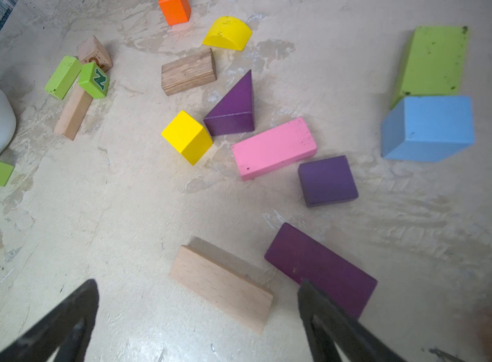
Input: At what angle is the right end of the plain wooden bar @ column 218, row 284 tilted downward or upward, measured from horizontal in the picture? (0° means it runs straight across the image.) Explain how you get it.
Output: Ends: right column 268, row 315; left column 174, row 257
Result: downward by 32°
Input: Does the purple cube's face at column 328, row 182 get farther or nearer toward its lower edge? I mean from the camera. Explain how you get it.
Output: Normal (right, down, forward): [-0.12, -0.28, -0.95]
Result: nearer
